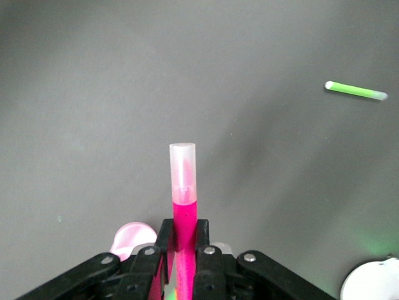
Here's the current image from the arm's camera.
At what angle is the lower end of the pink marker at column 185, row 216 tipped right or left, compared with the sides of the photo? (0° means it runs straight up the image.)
1 degree right
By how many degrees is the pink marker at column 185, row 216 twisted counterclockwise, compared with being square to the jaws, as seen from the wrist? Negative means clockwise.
0
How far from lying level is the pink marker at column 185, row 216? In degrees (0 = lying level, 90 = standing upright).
9 degrees
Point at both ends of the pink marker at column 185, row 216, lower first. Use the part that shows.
column 187, row 299 and column 183, row 143
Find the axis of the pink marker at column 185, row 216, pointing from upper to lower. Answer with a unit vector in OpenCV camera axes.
x=0.02, y=1.00, z=-0.03
